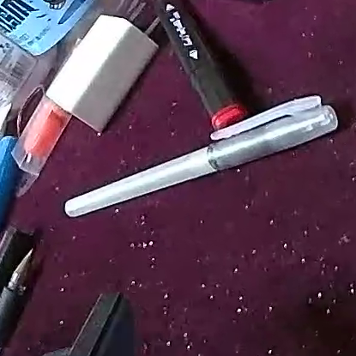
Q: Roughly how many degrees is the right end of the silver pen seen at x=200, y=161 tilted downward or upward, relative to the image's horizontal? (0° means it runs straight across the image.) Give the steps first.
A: Ends: right x=335, y=108; left x=65, y=214
Result: up by 22°
